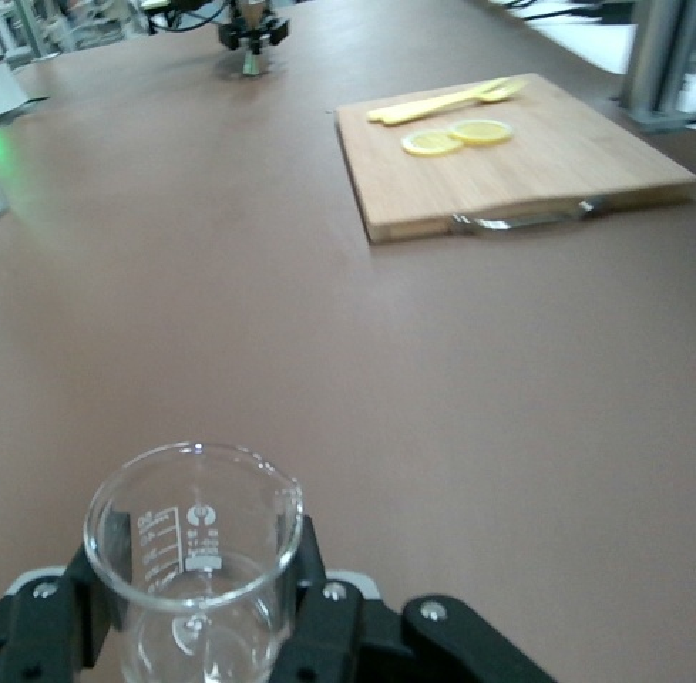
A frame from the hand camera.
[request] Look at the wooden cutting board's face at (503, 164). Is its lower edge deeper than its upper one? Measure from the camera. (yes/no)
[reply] no
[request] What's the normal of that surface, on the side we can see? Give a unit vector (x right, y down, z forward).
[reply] [-0.06, -0.77, -0.64]
